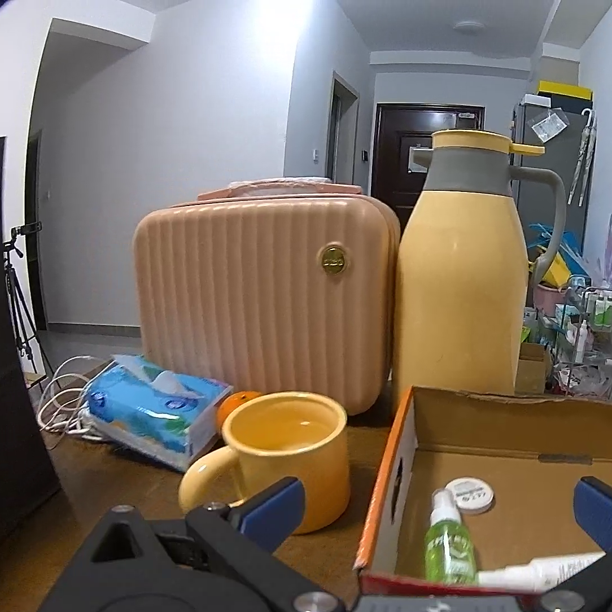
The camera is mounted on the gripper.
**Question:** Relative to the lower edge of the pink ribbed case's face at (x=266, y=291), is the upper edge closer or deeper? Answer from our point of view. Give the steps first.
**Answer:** Normal (right, down, forward): [-0.31, 0.23, -0.92]
Result: closer

